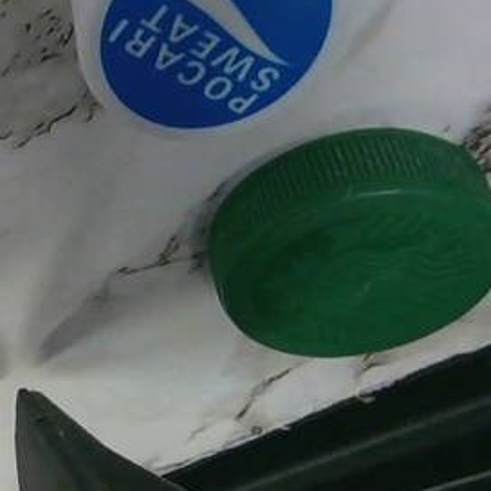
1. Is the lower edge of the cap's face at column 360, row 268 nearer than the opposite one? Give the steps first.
Normal (right, down, forward): (0.16, 0.69, -0.71)
Result: nope
